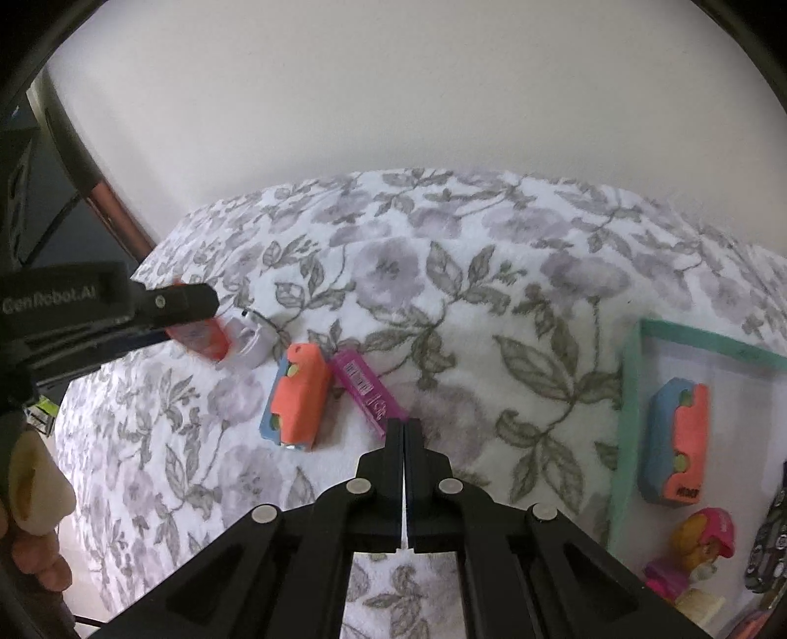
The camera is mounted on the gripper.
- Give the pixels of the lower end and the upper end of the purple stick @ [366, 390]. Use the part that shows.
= [396, 427] and [336, 352]
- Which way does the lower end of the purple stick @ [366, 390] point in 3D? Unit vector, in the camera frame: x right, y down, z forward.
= [0.58, 0.54, -0.61]
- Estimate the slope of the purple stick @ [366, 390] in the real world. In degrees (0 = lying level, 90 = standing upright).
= 1°
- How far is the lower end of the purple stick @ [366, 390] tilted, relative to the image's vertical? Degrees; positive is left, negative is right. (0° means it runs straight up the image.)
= -39
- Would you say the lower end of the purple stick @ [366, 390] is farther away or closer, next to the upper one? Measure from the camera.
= Closer
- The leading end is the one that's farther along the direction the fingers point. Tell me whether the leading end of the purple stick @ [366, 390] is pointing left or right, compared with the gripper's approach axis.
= Left
